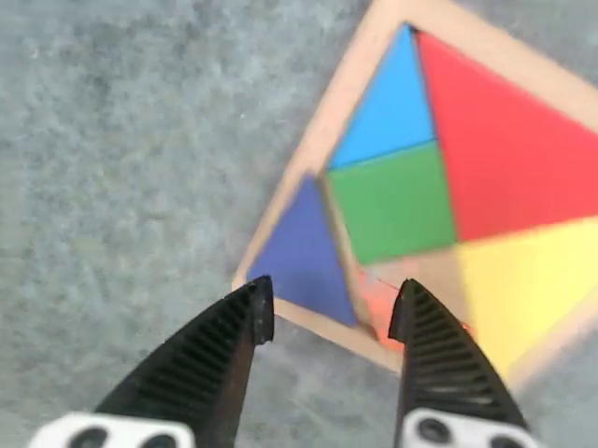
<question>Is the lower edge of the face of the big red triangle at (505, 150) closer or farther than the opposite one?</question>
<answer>farther</answer>
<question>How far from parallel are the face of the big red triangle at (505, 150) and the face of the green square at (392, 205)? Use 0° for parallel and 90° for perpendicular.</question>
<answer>1°</answer>
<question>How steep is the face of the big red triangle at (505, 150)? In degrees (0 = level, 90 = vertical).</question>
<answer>3°</answer>
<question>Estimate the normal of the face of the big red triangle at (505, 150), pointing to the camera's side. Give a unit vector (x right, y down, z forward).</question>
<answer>[-0.08, 0.47, -0.88]</answer>
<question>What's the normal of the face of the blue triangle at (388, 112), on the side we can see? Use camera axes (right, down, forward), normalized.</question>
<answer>[-0.05, 0.47, -0.88]</answer>
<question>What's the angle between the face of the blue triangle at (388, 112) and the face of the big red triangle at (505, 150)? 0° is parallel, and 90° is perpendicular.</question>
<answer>2°</answer>
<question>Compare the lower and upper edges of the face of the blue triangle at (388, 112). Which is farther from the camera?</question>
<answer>lower</answer>
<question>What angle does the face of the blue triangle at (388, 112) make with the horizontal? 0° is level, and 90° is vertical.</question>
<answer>1°</answer>
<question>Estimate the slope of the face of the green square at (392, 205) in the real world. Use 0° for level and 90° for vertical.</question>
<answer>2°</answer>
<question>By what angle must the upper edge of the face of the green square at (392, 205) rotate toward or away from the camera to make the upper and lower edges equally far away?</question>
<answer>turn it 26° away from the camera</answer>
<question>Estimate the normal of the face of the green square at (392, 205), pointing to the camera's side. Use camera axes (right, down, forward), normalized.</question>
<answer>[-0.07, 0.48, -0.88]</answer>
